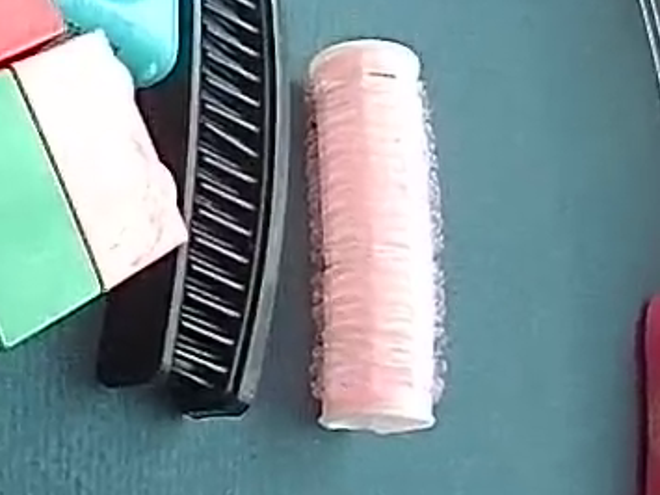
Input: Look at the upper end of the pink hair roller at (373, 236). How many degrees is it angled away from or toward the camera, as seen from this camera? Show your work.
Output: Ends: upper (351, 40); lower (378, 432)
Axis, lower to upper (right, down, forward): (-0.06, -0.97, 0.24)
Result: 15° away
